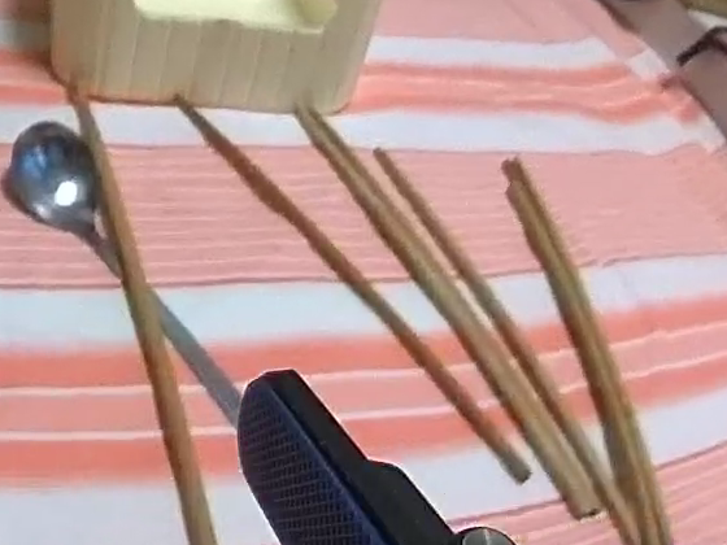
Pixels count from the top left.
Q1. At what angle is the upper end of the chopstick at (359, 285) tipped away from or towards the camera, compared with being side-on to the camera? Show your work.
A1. Ends: upper (175, 99); lower (526, 479)
Axis, lower to upper (right, down, forward): [-0.68, -0.67, 0.30]
Result: 19° away

